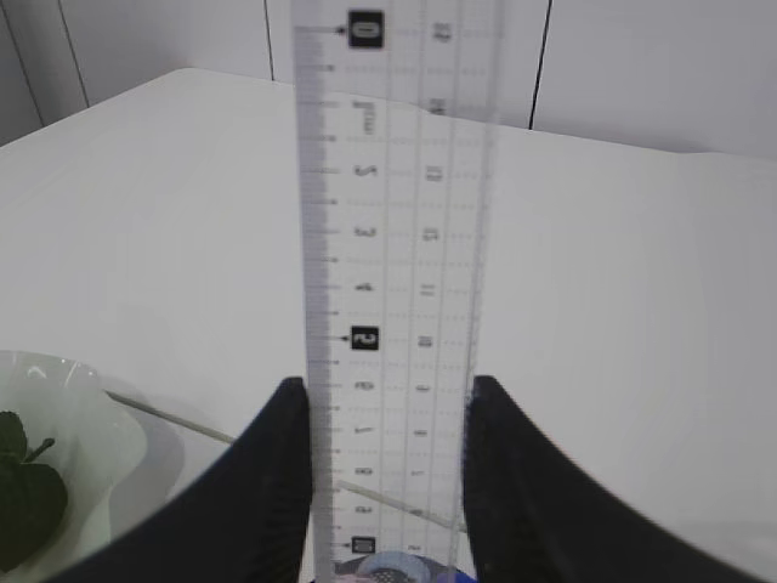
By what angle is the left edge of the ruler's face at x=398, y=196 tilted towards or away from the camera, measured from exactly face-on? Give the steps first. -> Normal (right, down, forward): x=-0.03, y=0.40, z=-0.92
Result: 1° away from the camera
